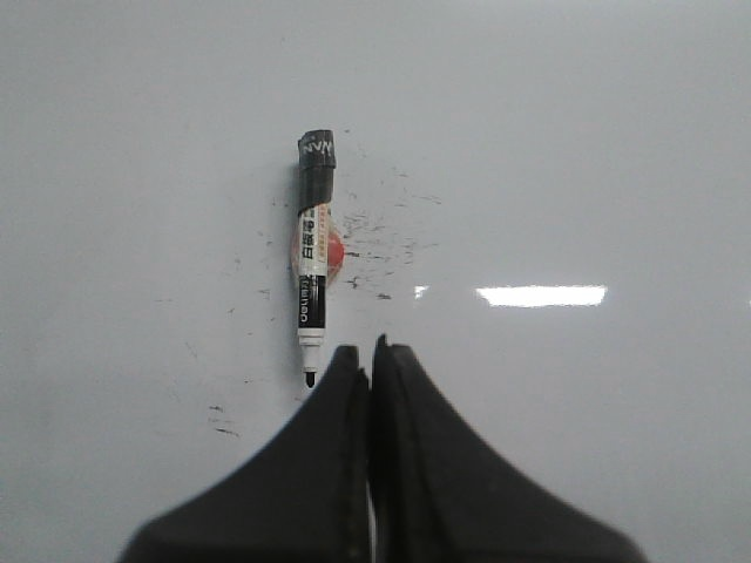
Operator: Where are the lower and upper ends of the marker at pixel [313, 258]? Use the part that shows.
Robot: [309, 386] and [317, 130]
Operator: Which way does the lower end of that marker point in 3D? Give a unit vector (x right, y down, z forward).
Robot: [-0.02, 1.00, -0.07]
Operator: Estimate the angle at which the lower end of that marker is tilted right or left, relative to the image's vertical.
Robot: 2° left.
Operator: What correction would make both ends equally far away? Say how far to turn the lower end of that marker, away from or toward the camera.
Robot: Turn it 6° away from the camera.
